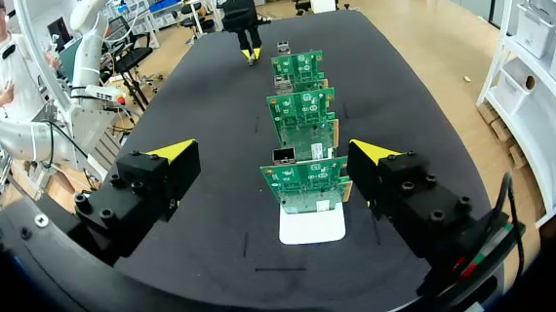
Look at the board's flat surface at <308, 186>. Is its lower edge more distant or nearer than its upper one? more distant
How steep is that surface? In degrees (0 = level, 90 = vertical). 90°
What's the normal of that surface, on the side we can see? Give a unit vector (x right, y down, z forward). [-0.02, 0.84, -0.55]
